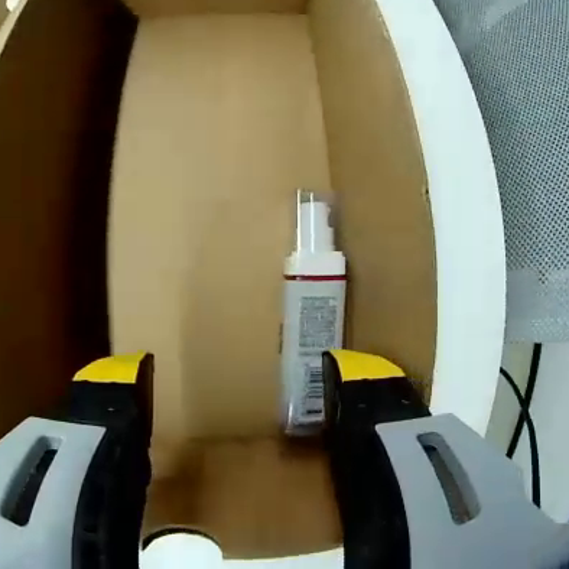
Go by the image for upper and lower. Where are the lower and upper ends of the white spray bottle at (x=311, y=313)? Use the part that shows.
(x=296, y=435) and (x=317, y=190)
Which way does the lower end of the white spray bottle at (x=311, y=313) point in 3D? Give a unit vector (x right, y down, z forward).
x=-0.07, y=1.00, z=-0.01
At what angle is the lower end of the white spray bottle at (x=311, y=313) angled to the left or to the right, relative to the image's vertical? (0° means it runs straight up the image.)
left by 5 degrees
